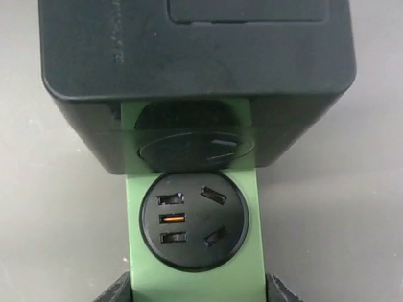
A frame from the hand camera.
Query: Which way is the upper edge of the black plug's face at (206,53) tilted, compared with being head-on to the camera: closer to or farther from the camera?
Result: farther from the camera
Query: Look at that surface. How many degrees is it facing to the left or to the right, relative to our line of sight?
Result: 5° to the right
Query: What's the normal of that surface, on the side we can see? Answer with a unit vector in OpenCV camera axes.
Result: (0.06, -0.24, -0.97)
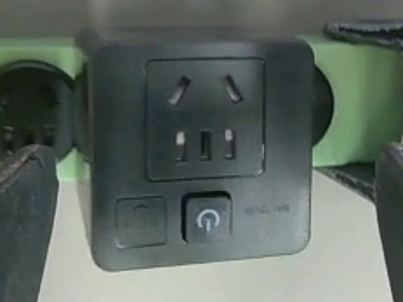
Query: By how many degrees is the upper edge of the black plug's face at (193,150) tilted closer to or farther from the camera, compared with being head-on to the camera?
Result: 15° closer to the camera
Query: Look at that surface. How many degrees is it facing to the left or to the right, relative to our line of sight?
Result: 13° to the right
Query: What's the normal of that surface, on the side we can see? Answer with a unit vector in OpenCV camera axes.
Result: (0.23, 0.26, -0.94)
